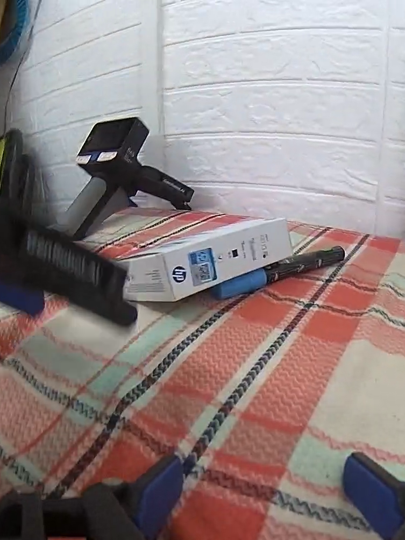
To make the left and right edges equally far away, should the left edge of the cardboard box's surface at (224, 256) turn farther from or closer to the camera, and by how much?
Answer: turn it farther from the camera by 42°
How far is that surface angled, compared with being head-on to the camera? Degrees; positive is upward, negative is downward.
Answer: 4
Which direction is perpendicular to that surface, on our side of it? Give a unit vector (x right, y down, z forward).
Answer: x=0.63, y=-0.03, z=-0.78
